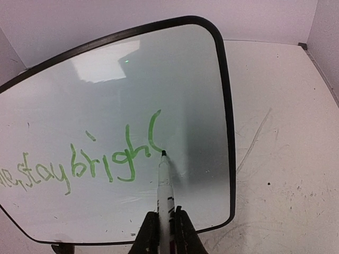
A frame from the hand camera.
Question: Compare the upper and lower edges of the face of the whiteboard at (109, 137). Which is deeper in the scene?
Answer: Lower.

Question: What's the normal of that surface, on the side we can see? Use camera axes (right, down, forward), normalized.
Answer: x=0.06, y=0.40, z=-0.92

